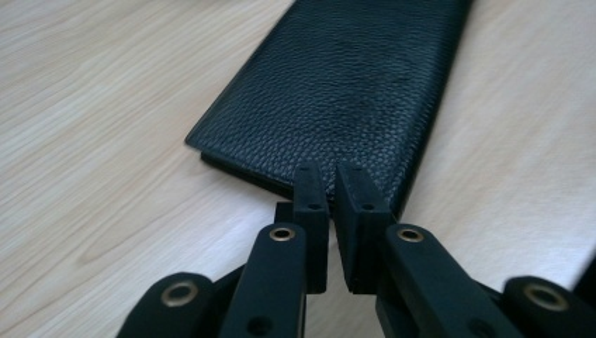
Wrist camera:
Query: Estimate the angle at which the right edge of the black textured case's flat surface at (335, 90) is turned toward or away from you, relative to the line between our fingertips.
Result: Toward by 7 degrees.
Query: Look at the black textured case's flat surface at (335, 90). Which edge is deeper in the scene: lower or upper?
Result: Upper.
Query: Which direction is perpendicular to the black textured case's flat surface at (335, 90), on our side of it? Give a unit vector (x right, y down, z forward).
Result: (-0.12, -0.49, -0.86)
